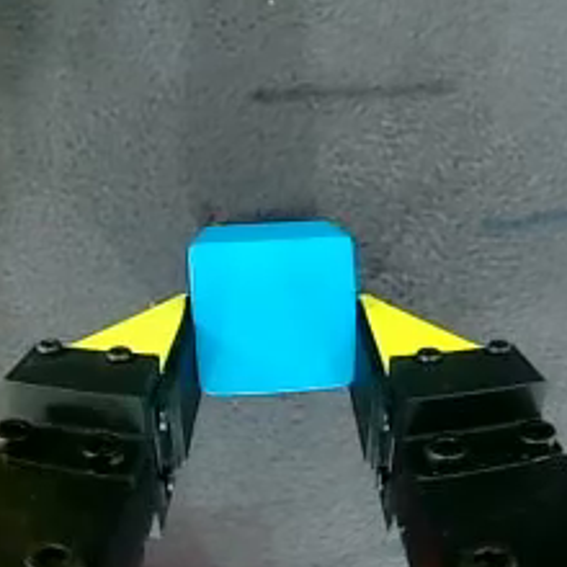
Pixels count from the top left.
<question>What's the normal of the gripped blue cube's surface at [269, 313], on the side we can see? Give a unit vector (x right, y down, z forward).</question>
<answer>x=0.06, y=0.25, z=-0.97</answer>
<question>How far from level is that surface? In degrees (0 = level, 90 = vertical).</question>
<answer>3°.</answer>
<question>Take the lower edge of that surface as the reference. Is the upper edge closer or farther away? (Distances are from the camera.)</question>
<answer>Closer.</answer>
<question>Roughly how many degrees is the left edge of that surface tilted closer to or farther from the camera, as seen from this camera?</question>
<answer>2° closer.</answer>
